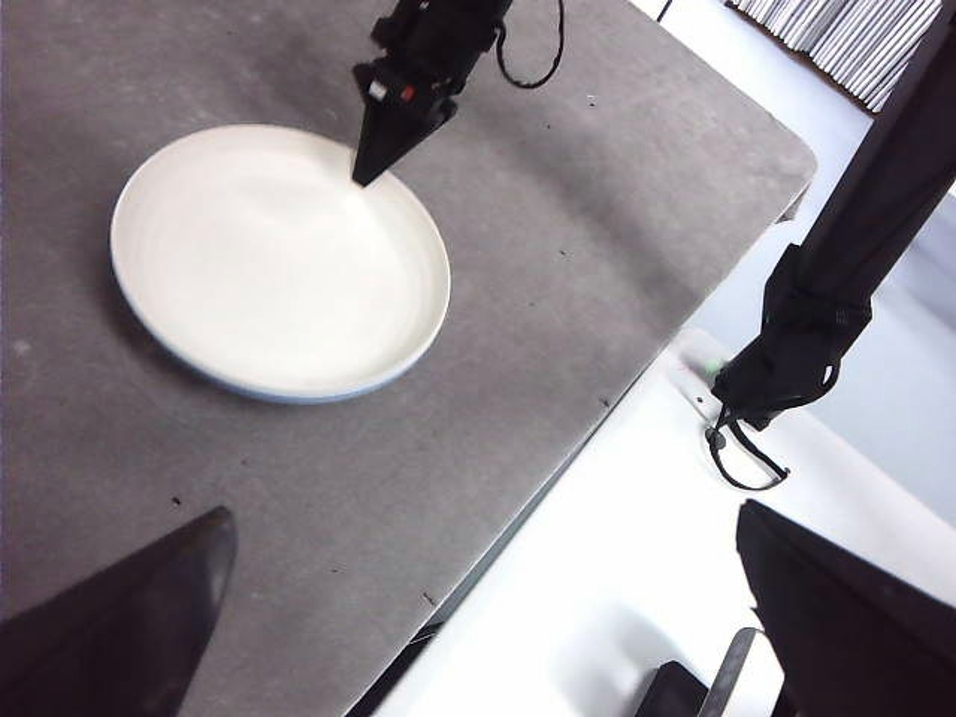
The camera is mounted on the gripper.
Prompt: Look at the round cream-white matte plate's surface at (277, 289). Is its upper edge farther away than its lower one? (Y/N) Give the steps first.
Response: Normal (right, down, forward): [0.40, -0.45, -0.80]
Result: Y

